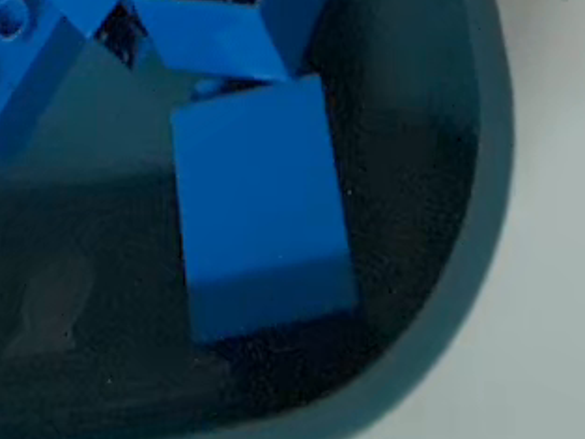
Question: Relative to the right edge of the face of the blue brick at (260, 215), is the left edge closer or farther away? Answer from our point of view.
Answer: farther away

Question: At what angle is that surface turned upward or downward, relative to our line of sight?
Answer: up by 8 degrees

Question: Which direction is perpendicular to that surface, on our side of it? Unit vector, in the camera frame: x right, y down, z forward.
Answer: [-0.19, -0.14, -0.97]

